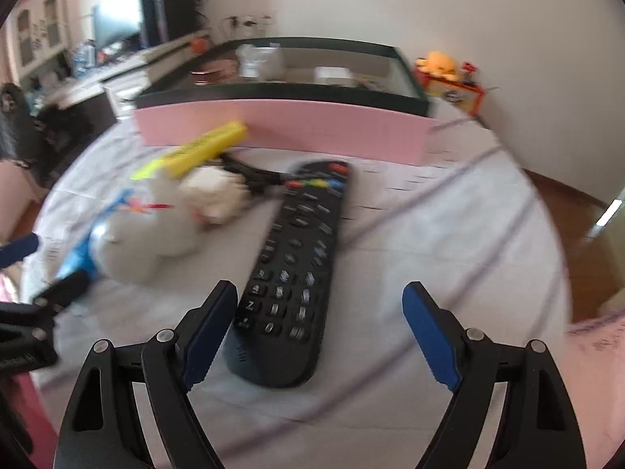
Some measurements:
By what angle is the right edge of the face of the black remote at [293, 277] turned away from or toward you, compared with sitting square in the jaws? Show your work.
Normal (right, down, forward): [-0.02, -0.60, -0.80]
Line between the fingertips: [1.00, 0.00, -0.03]
Result: 0°
